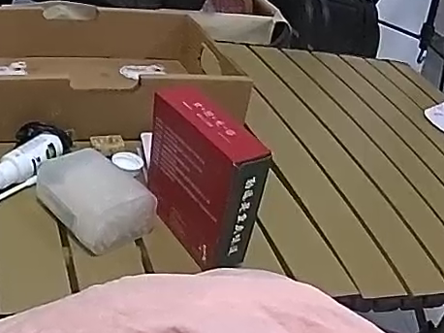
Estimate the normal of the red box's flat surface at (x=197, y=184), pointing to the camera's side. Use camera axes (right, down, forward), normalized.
[-0.79, 0.20, -0.58]
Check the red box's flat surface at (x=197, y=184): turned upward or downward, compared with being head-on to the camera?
Downward
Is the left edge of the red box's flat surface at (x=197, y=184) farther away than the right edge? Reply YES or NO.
YES
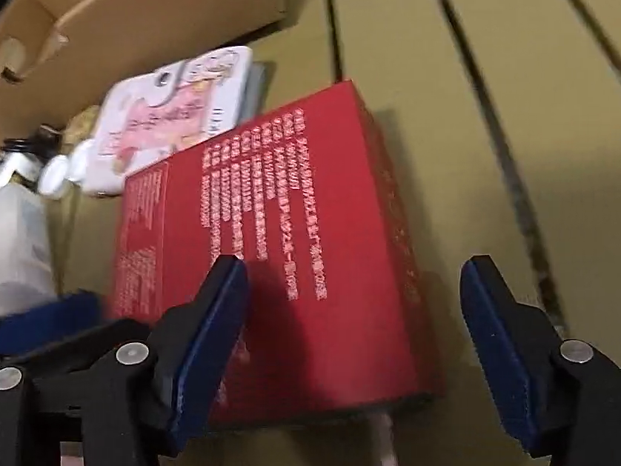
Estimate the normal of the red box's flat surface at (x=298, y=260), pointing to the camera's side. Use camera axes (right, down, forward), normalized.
[-0.44, -0.34, -0.83]
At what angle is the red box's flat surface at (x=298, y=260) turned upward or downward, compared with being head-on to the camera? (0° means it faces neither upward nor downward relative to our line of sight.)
19° upward
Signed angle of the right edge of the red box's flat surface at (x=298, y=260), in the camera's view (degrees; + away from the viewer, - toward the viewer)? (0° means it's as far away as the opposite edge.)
-29
